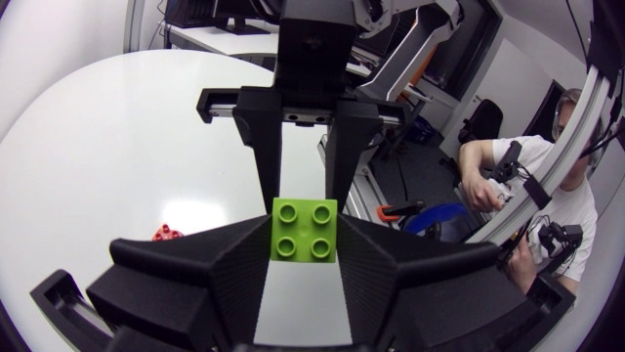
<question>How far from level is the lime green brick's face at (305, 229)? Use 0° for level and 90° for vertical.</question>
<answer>38°</answer>
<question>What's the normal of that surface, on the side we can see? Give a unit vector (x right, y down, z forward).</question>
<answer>x=0.02, y=-0.22, z=-0.98</answer>
